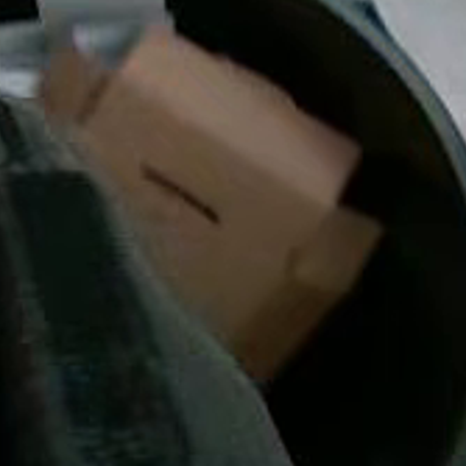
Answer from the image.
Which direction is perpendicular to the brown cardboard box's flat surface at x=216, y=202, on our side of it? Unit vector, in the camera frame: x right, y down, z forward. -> (-0.21, 0.38, -0.90)
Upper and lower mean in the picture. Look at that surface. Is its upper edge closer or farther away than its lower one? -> Closer
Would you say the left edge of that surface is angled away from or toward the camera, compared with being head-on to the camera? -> Away
